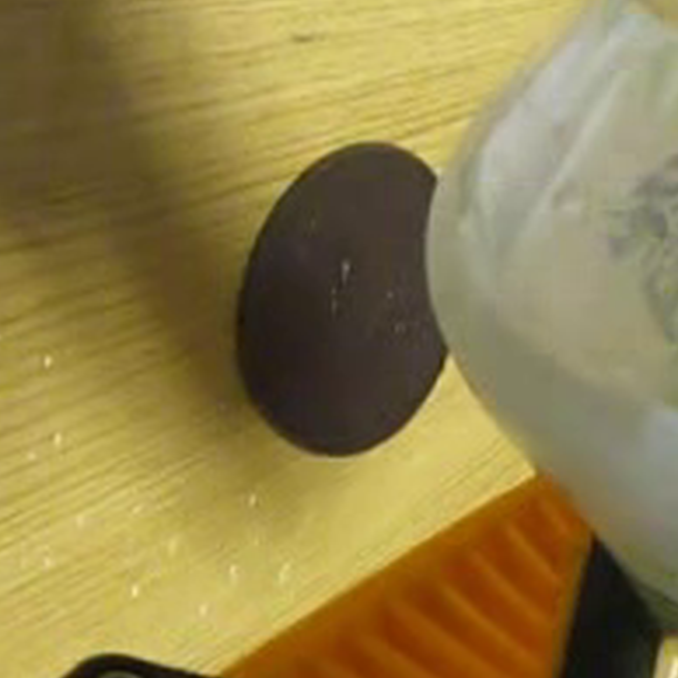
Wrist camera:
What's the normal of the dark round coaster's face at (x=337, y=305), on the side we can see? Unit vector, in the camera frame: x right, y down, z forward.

x=0.78, y=0.22, z=-0.59

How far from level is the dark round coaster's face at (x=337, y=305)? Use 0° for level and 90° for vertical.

0°

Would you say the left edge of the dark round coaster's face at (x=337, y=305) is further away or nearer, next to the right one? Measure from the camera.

nearer

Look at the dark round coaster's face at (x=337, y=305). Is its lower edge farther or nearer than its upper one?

farther

